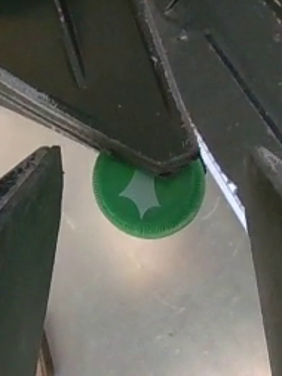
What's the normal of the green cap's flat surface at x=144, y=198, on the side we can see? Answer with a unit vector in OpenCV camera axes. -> [-0.08, -0.16, -0.98]
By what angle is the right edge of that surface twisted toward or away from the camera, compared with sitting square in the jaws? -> Toward the camera by 3°
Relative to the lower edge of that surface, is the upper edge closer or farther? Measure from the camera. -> Farther
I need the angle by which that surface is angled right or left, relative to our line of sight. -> Left by 4°
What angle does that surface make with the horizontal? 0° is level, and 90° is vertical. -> 42°
